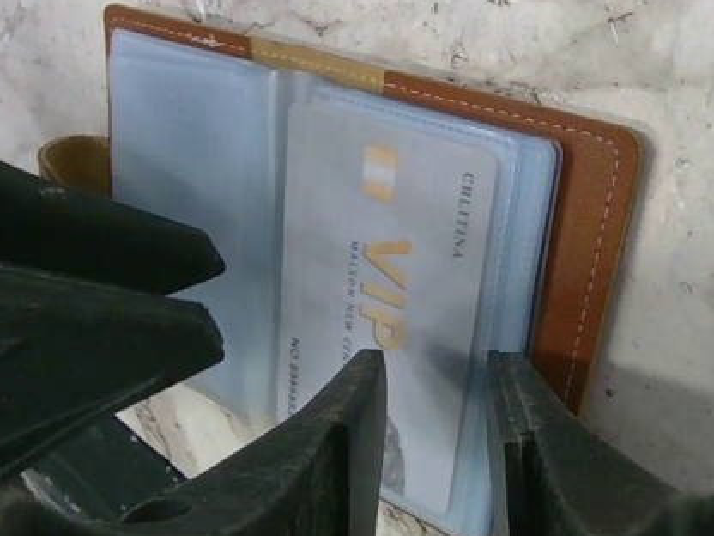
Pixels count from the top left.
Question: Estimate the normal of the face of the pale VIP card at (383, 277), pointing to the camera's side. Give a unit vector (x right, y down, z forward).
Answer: (-0.65, 0.24, -0.72)

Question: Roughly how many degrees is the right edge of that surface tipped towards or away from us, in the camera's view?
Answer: towards by 40°

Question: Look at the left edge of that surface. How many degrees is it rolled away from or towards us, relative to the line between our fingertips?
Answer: away by 33°

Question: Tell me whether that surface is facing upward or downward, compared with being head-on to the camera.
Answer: down

